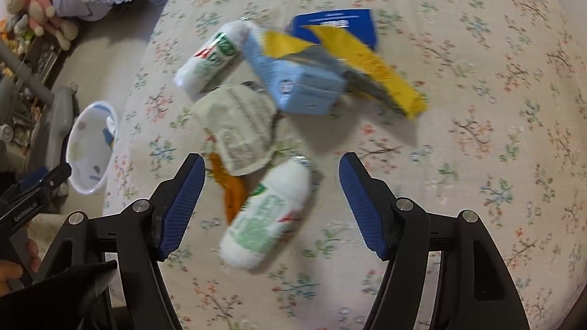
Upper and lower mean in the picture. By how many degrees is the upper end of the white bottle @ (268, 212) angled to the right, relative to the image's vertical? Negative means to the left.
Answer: 36
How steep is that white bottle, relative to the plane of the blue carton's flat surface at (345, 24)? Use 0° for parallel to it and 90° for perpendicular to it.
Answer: 3°
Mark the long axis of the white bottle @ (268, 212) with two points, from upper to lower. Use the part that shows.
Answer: (306, 158) and (228, 264)
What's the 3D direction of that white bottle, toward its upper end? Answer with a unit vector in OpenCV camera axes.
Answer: (0.55, -0.83, 0.02)
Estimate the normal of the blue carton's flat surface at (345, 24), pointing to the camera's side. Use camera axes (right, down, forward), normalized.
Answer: (-0.24, -0.12, -0.96)
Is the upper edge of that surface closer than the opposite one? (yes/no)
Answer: no
